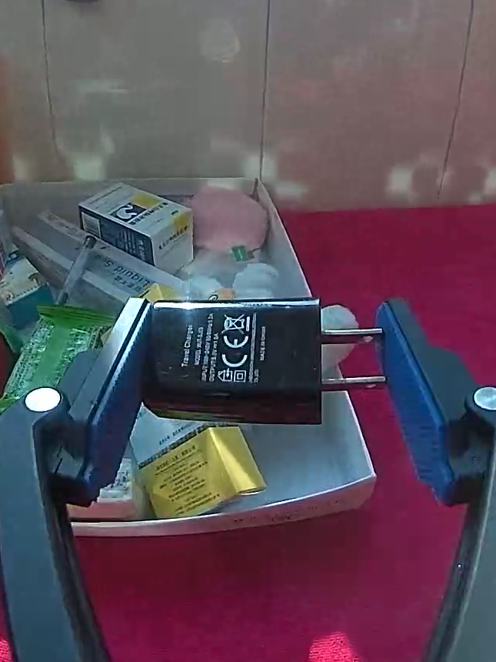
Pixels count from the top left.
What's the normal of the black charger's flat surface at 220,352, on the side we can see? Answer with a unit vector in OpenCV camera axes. (-0.17, -0.41, -0.90)
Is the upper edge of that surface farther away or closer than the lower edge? Farther away.
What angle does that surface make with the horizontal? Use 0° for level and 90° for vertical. 23 degrees.
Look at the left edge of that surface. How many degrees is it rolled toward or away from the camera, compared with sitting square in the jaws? Away by 9 degrees.
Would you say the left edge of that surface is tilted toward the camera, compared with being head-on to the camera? No.
